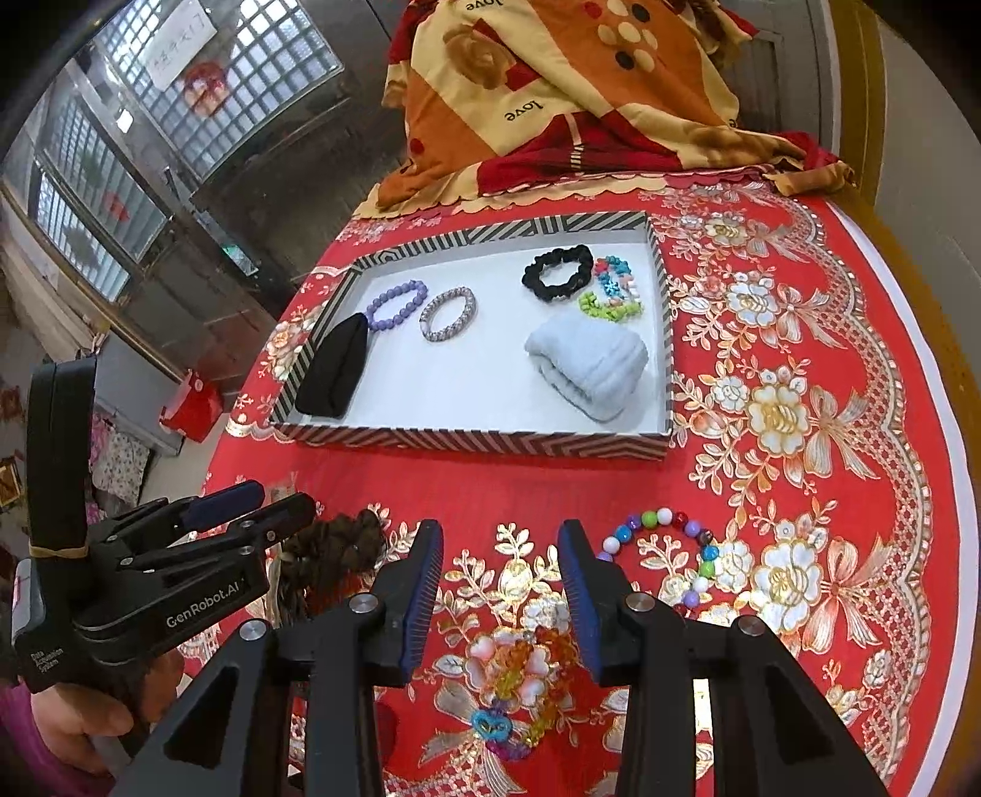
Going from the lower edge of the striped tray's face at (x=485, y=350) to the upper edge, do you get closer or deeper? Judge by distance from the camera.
Deeper.
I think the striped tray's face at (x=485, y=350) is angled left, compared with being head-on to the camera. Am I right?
Yes.
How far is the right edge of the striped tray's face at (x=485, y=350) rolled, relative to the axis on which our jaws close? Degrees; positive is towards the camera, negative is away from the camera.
19
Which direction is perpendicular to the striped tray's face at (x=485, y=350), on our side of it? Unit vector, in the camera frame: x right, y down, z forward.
x=-0.33, y=-0.52, z=-0.79
